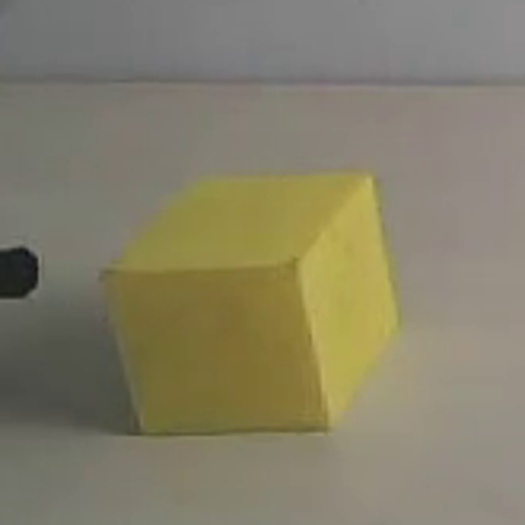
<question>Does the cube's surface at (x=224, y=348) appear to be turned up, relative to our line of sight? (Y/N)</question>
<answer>N</answer>
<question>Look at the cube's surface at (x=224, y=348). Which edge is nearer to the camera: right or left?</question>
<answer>Right.</answer>
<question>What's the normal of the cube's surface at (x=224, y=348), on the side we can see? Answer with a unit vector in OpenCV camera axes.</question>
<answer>(-0.42, 0.47, -0.77)</answer>
